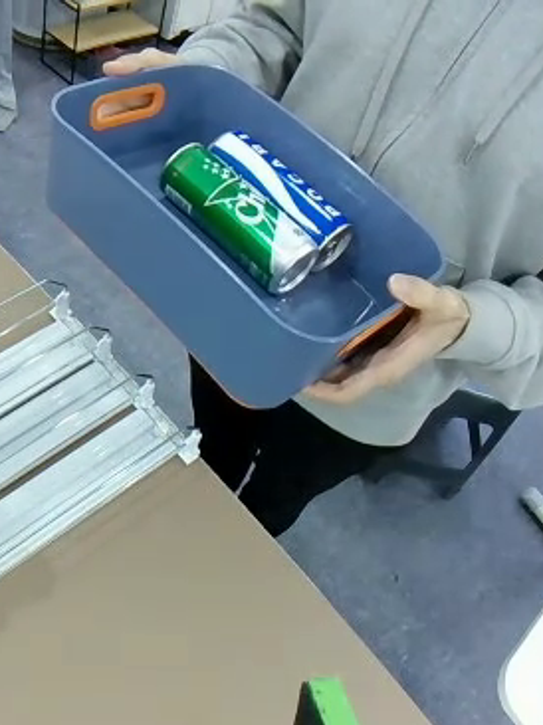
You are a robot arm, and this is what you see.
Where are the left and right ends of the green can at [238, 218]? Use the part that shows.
[170, 159] and [303, 278]
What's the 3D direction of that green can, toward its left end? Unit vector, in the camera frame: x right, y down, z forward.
x=-0.68, y=-0.70, z=0.23
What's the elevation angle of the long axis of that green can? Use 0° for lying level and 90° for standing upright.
0°
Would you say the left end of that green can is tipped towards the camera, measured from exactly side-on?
no
